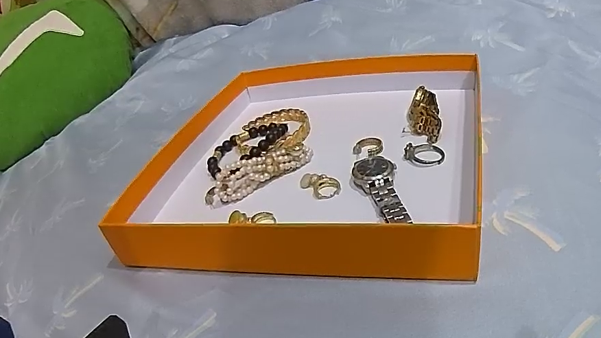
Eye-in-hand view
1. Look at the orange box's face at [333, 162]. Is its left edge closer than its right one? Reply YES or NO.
NO
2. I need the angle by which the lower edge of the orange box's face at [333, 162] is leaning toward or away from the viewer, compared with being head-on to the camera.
Toward by 57 degrees
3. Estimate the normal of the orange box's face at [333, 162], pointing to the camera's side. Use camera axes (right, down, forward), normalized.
(-0.24, -0.82, -0.53)
